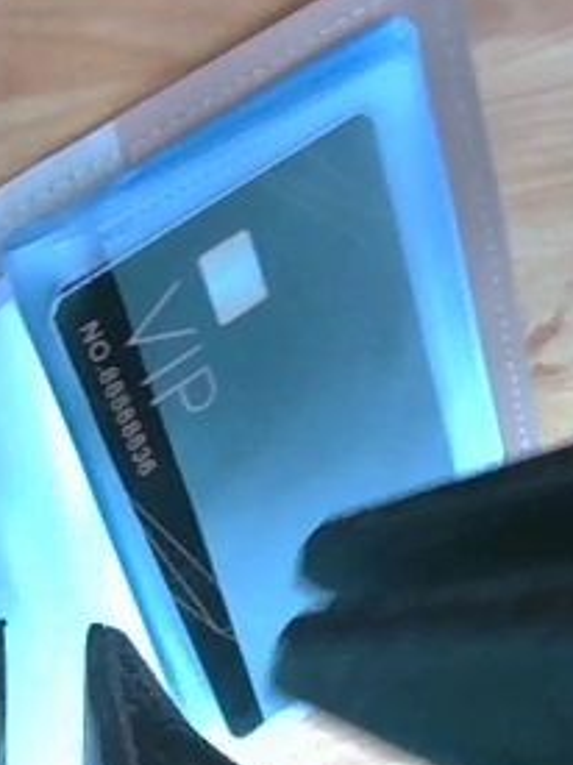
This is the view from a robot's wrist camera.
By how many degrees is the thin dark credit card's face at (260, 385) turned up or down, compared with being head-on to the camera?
Down by 17°
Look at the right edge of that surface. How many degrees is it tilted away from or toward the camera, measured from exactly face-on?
Away by 40°
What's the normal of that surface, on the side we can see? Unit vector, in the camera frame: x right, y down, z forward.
(0.64, 0.23, -0.74)
